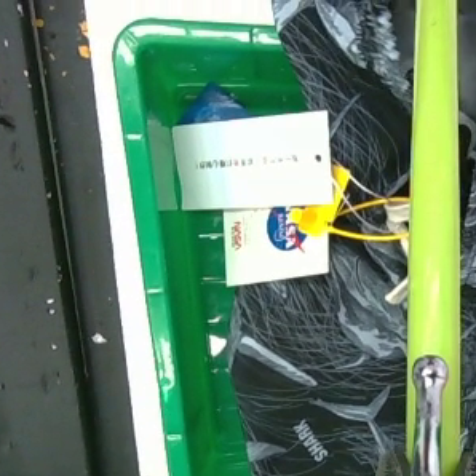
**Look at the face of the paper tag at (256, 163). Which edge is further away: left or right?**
the left edge

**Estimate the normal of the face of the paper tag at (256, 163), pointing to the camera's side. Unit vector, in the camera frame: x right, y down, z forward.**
[-0.64, 0.07, -0.76]

